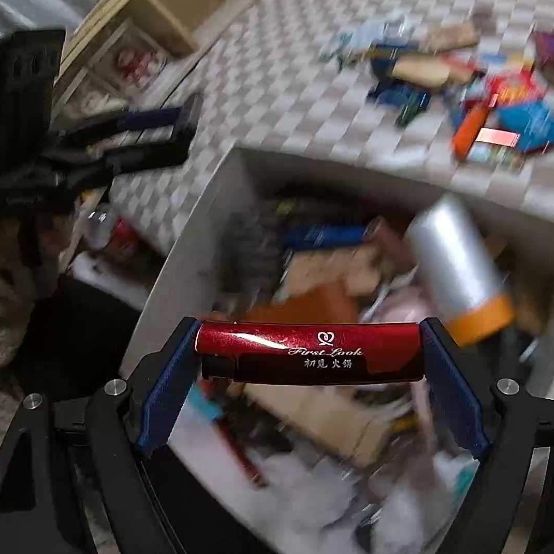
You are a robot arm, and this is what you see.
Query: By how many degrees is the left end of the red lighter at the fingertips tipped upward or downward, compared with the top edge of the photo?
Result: 1 degree upward
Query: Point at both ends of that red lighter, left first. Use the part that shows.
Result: (193, 348) and (424, 353)
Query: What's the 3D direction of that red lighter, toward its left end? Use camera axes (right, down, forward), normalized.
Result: (-1.00, -0.05, 0.02)
